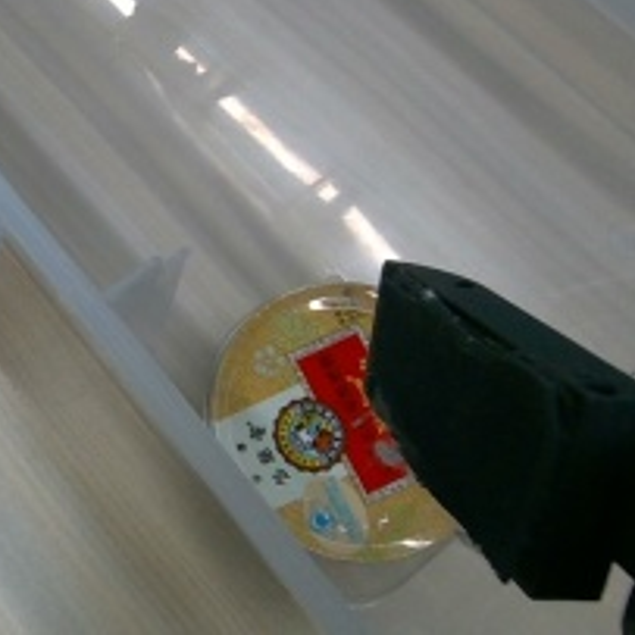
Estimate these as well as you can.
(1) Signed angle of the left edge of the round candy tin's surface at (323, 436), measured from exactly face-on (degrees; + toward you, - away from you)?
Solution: 15
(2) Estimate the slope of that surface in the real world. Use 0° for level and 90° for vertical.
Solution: 2°.
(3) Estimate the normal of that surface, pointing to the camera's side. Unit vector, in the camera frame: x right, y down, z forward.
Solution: x=0.25, y=-0.22, z=-0.94
